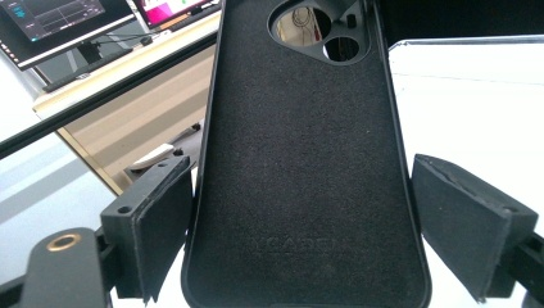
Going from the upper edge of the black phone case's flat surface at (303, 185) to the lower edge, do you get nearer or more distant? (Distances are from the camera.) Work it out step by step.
Normal (right, down, forward): (-0.05, -0.41, -0.91)
Result: Nearer.
